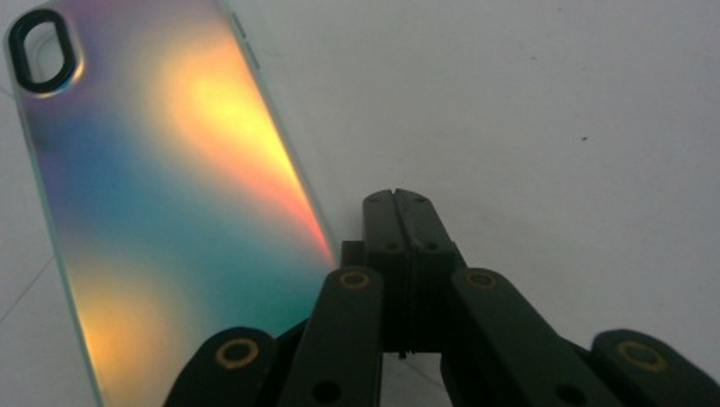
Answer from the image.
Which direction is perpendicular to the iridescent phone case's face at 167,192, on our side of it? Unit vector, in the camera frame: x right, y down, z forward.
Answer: (-0.01, -0.19, -0.98)
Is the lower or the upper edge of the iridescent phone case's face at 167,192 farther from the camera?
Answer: Upper
